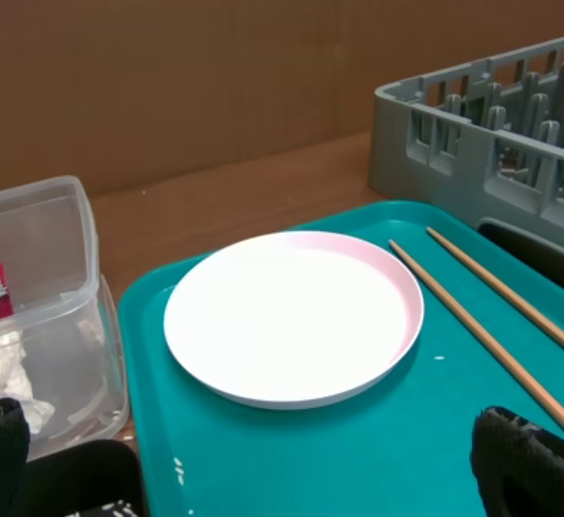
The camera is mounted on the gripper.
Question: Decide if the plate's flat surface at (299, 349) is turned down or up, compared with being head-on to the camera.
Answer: up

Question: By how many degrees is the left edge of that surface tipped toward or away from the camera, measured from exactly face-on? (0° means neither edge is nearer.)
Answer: 3 deg away

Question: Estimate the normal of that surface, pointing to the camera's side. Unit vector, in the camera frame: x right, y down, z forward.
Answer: (-0.07, -0.80, -0.60)

